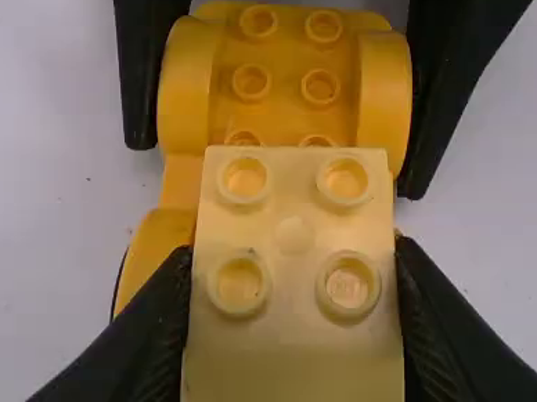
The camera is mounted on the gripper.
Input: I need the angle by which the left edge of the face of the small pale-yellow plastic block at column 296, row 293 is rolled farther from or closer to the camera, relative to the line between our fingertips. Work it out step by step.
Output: Normal (right, down, forward): (-0.05, -0.23, -0.97)
Line between the fingertips: (1.00, 0.00, -0.05)
Result: 0 degrees
